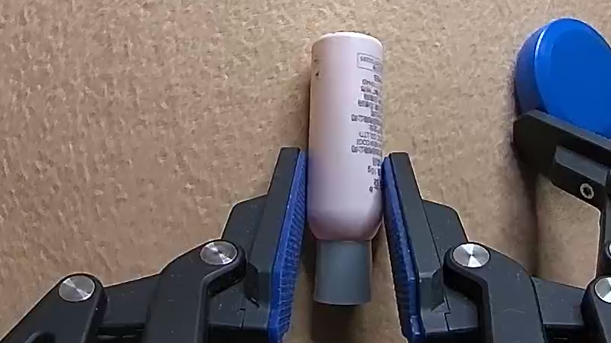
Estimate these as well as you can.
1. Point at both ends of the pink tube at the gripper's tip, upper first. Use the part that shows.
(349, 32) and (340, 306)
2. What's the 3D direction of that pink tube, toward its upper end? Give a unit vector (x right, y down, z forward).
[0.04, -1.00, 0.00]
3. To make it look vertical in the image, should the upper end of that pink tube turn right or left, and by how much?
Turn it left by 2 degrees.
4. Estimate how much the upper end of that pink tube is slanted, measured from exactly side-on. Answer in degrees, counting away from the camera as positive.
0
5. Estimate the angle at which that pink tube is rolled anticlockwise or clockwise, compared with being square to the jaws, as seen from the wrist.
Clockwise by 2 degrees.
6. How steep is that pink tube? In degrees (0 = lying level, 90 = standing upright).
6 degrees.
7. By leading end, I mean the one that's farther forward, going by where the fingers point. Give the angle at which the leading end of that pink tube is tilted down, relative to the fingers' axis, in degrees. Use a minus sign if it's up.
-58
